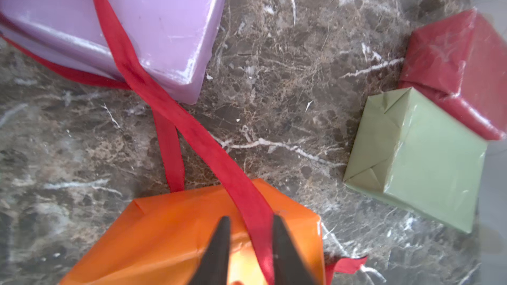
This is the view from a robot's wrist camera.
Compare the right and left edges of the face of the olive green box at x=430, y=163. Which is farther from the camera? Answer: Right
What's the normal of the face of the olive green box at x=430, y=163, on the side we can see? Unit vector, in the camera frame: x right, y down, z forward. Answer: (0.29, 0.07, -0.95)
